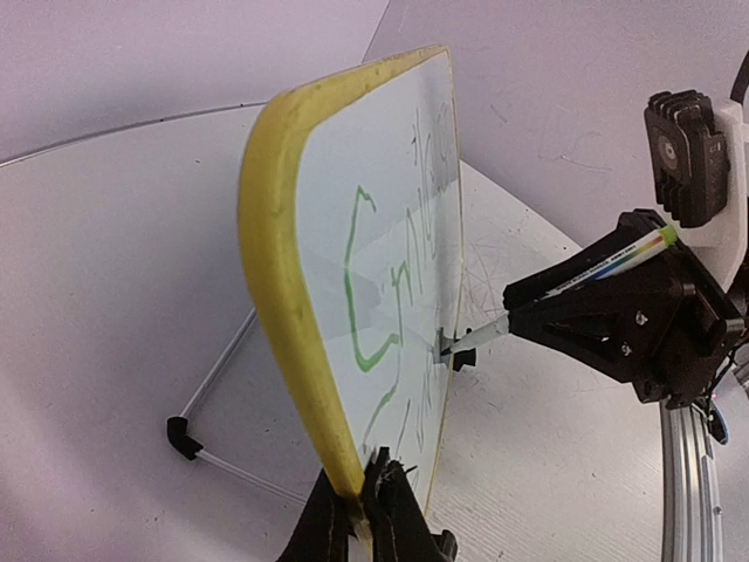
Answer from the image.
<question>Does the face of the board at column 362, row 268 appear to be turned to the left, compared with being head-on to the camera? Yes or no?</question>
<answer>No</answer>
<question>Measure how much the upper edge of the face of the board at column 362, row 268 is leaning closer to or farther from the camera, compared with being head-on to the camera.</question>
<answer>Closer to the camera by 4°</answer>
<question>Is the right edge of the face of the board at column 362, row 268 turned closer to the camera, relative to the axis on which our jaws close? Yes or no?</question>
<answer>No</answer>
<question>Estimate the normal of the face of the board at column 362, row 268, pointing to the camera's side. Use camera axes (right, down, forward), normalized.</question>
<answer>x=0.96, y=0.03, z=-0.29</answer>
